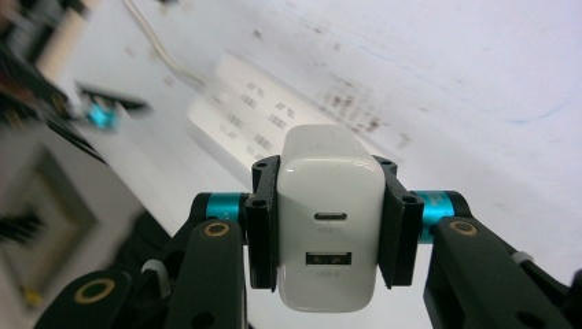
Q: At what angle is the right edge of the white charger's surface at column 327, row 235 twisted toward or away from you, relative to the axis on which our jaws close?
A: 1 deg toward
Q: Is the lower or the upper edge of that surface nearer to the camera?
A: upper
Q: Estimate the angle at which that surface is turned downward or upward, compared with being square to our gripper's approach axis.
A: 3 deg up
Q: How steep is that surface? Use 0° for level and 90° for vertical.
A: 31 deg
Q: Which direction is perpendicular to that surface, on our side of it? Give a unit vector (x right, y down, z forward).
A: [-0.02, 0.26, -0.96]
